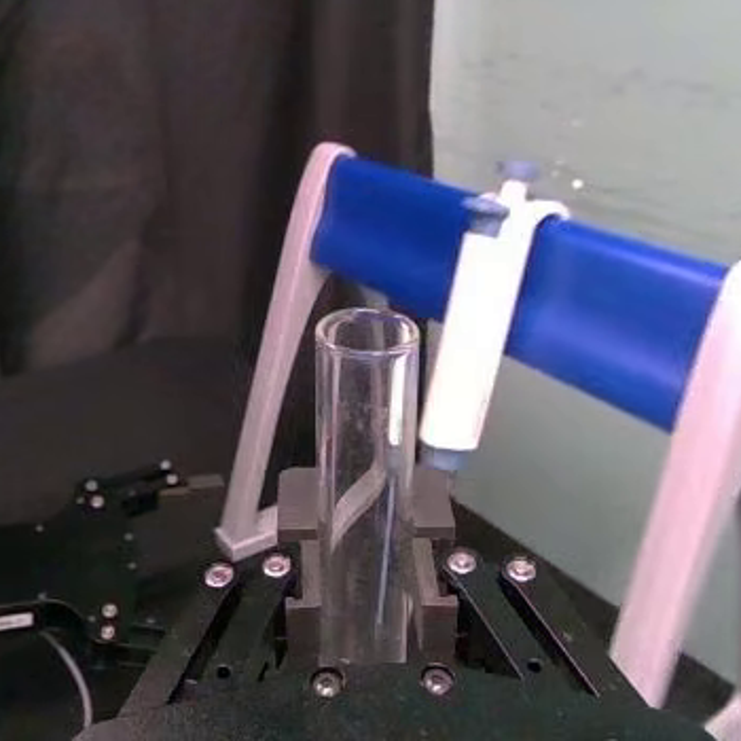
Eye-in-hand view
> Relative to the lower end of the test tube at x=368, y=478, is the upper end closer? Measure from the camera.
Yes
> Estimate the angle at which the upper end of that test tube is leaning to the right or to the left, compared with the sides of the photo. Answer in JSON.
{"direction": "right", "degrees": 1}
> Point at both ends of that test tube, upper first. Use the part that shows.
x=370, y=309 and x=366, y=666
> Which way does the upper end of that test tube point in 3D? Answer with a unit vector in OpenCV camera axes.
x=0.02, y=-0.94, z=-0.35
